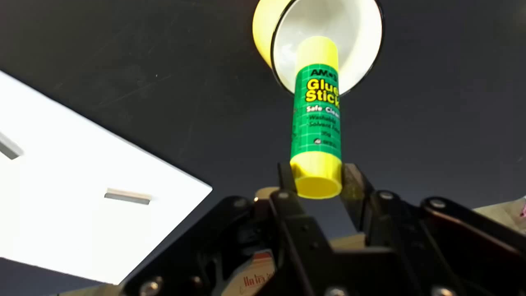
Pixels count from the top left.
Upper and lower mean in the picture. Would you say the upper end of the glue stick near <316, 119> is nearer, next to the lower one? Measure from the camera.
No.
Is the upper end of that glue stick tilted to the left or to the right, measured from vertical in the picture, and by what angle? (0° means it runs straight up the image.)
0°.
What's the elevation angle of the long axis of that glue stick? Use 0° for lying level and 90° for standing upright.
56°.
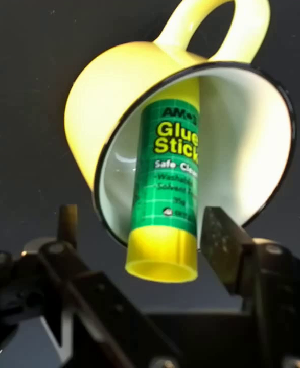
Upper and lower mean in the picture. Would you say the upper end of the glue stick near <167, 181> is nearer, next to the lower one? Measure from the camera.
No.
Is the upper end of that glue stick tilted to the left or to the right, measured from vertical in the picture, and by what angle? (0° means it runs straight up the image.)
Right by 3°.
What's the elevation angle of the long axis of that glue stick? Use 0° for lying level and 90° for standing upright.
47°.
